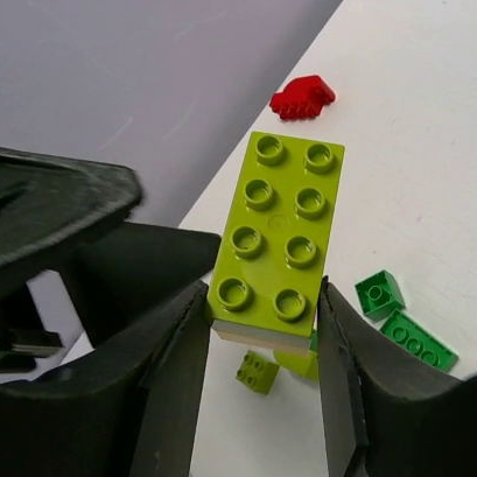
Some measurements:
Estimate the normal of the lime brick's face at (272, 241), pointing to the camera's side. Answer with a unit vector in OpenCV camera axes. [-0.08, -0.39, -0.92]
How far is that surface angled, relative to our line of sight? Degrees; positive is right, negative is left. -1
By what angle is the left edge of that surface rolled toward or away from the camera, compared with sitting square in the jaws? 0 degrees
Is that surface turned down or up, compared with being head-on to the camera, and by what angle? 23 degrees up
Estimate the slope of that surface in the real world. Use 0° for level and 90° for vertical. 39 degrees
